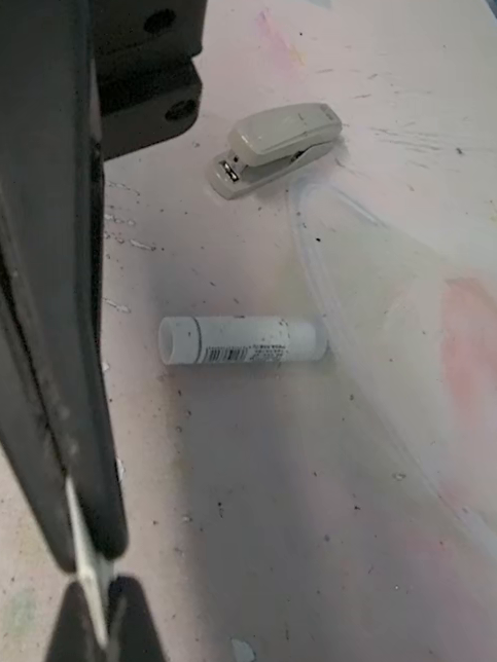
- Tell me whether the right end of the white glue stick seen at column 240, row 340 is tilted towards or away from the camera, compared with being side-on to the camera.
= away
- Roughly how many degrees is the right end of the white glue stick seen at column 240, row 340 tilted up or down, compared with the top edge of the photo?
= 0°
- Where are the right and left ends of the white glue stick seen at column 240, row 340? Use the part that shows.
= column 326, row 339 and column 159, row 341
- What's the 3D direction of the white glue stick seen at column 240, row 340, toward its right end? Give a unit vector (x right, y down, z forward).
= (0.89, -0.02, 0.47)
